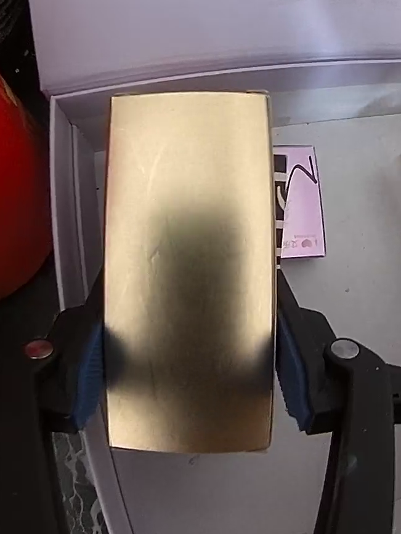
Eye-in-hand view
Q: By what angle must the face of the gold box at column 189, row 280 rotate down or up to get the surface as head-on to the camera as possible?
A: turn it up by 6°
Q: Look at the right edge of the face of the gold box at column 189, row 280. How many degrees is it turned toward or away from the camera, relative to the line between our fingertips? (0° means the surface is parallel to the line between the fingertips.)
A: 0°
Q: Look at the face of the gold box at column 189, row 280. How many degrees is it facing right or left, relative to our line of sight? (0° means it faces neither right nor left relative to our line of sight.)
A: right by 1°
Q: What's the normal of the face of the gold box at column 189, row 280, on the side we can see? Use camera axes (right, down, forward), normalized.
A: (0.05, 0.07, -1.00)
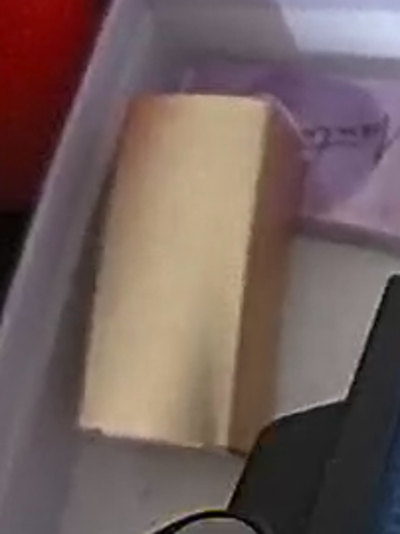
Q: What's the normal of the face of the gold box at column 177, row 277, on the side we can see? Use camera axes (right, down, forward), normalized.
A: (-0.32, -0.24, -0.92)
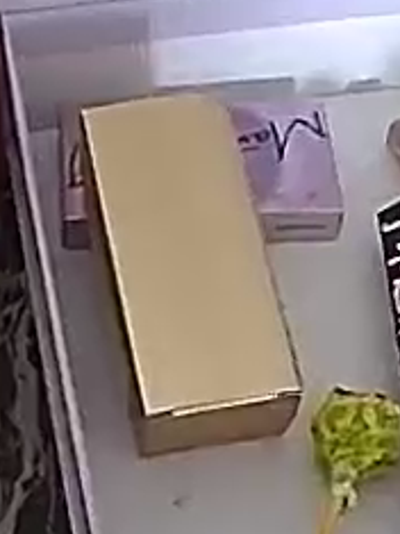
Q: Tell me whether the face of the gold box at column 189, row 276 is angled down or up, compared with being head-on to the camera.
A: up
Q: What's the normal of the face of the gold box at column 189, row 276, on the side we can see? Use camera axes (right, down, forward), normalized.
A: (0.10, -0.44, -0.89)
